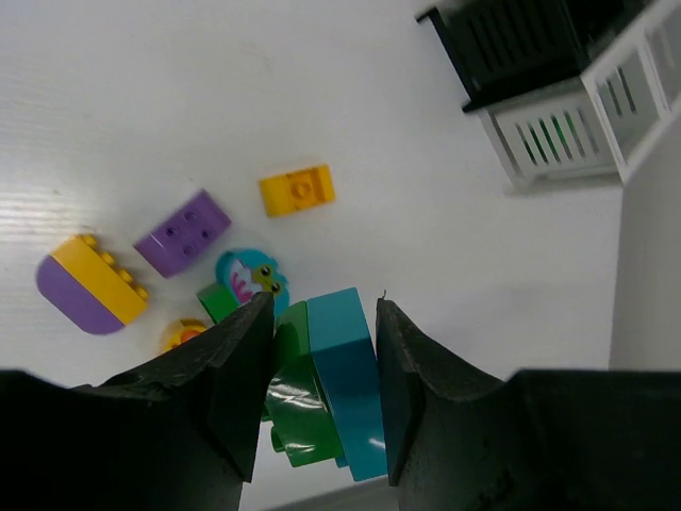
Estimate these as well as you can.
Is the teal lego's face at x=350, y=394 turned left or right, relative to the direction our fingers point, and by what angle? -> right by 8°
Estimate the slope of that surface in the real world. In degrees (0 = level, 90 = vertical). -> 29°
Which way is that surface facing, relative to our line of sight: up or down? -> down
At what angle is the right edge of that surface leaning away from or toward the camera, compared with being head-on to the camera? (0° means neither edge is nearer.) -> away from the camera by 10°
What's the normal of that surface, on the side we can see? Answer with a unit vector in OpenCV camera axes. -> x=0.11, y=0.37, z=-0.92
